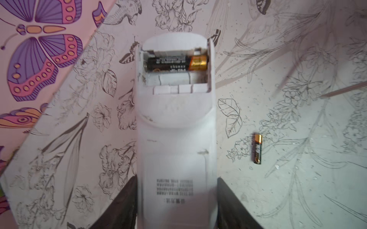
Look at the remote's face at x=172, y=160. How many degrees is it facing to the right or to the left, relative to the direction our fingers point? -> 7° to the left.
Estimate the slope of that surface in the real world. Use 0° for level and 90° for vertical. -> 11°.
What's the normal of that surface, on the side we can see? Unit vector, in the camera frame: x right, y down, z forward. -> (-0.04, -0.05, -1.00)
